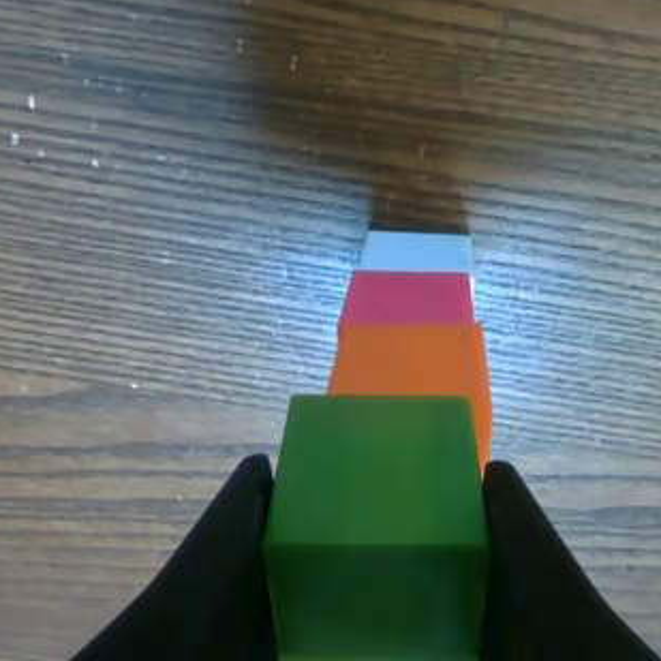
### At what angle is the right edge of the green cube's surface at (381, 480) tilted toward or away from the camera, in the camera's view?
Toward the camera by 2°

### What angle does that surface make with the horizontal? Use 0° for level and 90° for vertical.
75°

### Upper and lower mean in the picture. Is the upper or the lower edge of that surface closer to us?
The lower edge

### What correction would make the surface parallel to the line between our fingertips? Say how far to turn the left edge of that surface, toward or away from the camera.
Turn it toward the camera by 2°

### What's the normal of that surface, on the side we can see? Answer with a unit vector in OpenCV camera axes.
(-0.07, -0.74, -0.67)

